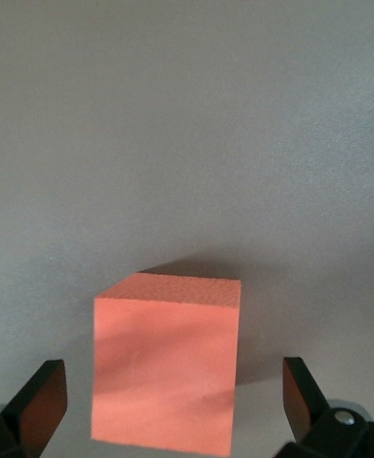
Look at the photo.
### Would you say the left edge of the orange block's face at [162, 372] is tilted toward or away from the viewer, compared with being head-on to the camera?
away from the viewer

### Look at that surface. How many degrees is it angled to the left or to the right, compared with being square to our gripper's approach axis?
to the left by 7 deg

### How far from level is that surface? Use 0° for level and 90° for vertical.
0 deg

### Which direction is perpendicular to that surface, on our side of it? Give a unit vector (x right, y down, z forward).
(-0.14, 0.04, -0.99)

